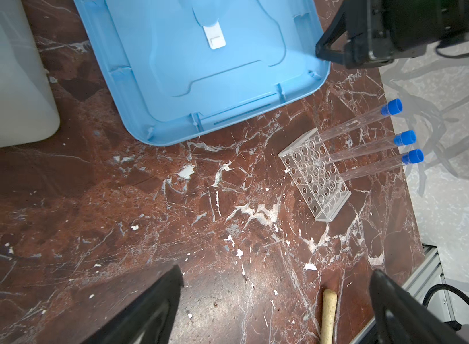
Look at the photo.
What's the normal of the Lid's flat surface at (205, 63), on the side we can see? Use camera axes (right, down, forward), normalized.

[-0.03, 0.02, -1.00]

